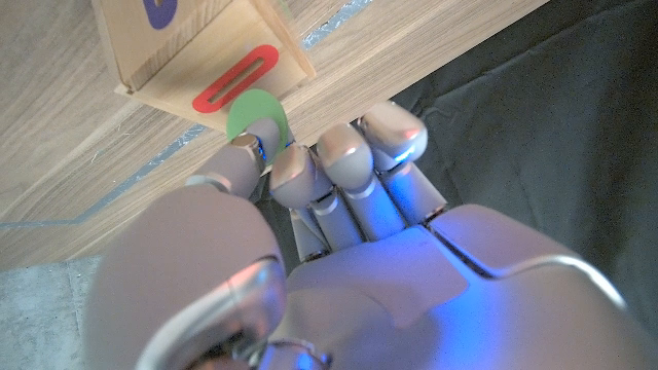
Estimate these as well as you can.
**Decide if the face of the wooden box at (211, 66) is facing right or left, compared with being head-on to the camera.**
right

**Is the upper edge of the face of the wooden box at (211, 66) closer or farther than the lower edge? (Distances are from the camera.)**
closer

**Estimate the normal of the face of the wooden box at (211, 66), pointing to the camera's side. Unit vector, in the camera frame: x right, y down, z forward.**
x=0.41, y=0.89, z=-0.19

